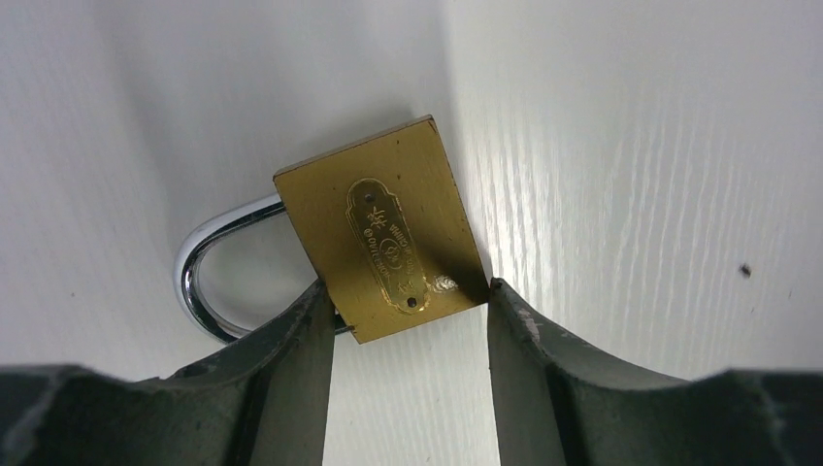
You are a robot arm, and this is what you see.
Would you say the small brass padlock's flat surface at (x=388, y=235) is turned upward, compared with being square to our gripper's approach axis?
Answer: yes
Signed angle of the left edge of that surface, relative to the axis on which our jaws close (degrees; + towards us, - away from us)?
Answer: 4
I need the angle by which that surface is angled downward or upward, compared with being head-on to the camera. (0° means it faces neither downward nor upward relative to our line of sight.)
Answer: 17° down
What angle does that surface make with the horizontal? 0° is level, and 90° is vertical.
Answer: 3°
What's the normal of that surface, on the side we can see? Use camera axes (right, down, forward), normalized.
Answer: [0.06, 0.29, -0.96]
